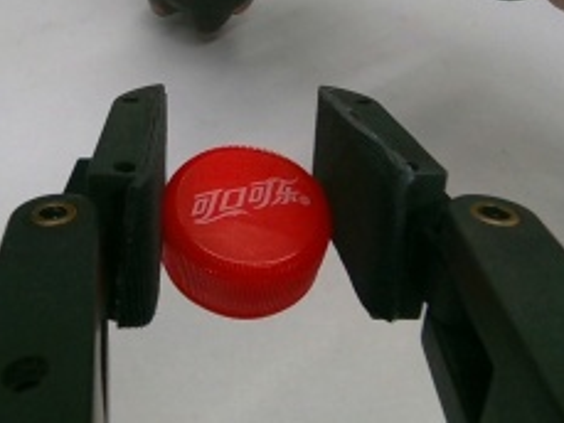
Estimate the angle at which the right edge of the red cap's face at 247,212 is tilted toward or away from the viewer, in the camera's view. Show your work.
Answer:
Normal (right, down, forward): (0.18, -0.56, -0.81)
Result: away by 9 degrees
